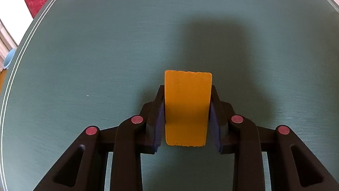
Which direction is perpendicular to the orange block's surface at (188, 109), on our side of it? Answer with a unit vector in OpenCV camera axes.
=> x=-0.13, y=0.38, z=-0.92
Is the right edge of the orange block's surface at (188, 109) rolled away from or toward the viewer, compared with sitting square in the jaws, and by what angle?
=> 1° toward the viewer
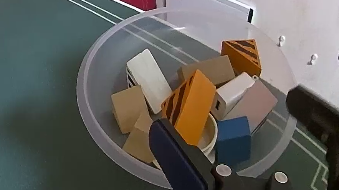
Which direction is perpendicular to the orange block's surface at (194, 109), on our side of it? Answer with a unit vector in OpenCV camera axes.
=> x=0.64, y=-0.04, z=-0.76
